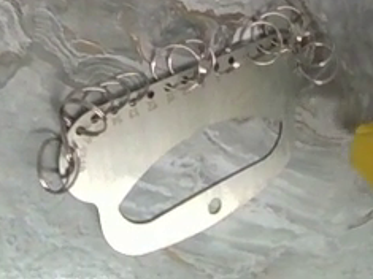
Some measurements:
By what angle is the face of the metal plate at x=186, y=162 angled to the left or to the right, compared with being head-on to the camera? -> Right by 36 degrees
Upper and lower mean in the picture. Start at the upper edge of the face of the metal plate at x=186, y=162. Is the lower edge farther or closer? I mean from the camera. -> Farther
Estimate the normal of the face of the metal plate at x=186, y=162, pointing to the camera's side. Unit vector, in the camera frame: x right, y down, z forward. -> x=0.56, y=0.27, z=-0.78
